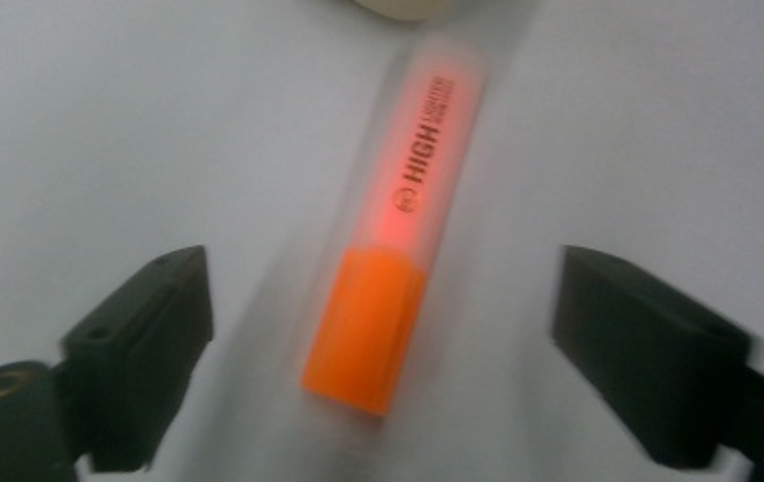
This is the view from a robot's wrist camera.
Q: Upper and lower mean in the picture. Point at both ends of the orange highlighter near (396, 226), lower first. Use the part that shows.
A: (343, 402) and (452, 39)
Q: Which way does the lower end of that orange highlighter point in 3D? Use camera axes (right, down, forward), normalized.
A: [-0.28, 0.91, -0.31]
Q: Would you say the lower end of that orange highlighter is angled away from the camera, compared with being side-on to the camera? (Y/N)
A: N
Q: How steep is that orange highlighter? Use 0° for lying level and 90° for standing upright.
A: 1°.
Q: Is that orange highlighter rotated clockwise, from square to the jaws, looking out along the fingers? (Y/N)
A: Y
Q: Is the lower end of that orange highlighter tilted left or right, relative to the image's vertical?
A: Left.
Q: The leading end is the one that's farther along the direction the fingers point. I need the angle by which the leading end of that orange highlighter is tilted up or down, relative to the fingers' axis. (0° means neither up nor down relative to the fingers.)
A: Up by 55°.
